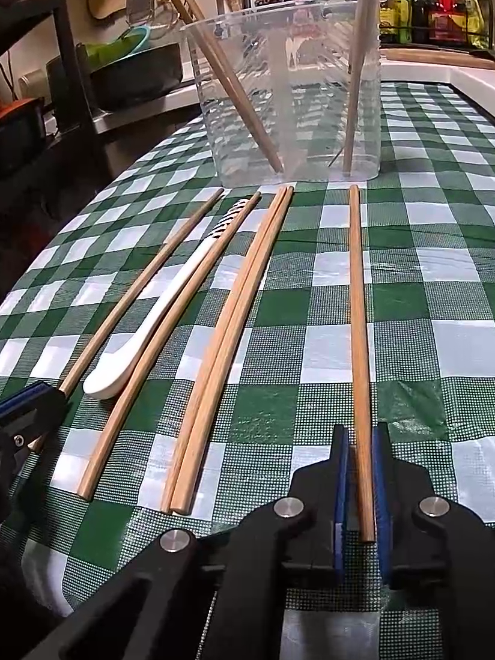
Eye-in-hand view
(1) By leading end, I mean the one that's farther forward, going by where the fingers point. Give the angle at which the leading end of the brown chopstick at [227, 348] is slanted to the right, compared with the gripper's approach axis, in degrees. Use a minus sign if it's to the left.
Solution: 3
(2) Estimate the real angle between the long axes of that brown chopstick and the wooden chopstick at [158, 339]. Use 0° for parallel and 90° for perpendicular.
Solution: 5°
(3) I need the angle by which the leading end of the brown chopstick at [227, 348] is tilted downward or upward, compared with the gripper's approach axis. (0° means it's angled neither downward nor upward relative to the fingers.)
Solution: 35° up
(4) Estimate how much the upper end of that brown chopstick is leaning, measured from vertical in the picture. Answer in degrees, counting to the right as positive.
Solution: 19
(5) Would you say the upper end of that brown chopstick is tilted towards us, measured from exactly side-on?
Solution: no
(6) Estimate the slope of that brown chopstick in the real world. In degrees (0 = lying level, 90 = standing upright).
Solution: 0°
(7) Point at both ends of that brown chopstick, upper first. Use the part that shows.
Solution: [292, 188] and [180, 513]
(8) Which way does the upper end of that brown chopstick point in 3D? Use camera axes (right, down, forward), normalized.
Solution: (0.24, -0.73, 0.64)
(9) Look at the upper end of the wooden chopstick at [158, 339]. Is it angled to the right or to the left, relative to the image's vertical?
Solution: right
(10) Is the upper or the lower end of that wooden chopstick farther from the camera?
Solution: upper
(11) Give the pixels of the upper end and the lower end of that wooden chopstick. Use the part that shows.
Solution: [259, 193] and [83, 498]
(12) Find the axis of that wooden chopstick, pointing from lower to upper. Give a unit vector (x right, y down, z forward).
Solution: (0.33, -0.72, 0.61)
